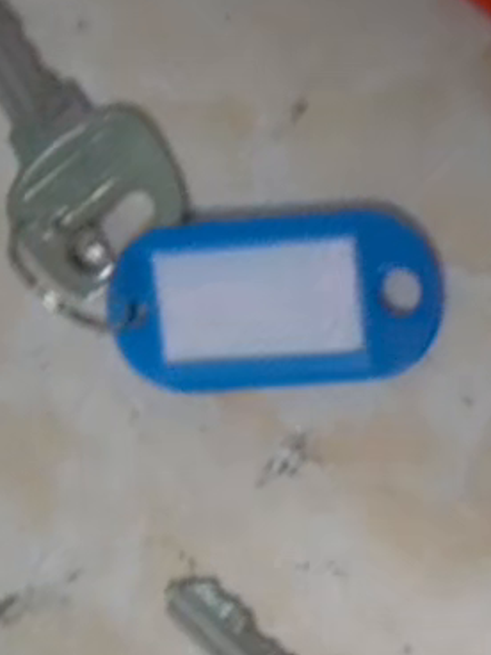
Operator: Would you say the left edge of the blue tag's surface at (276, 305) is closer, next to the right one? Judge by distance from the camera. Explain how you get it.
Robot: Normal (right, down, forward): x=-0.50, y=0.03, z=-0.87
Result: No
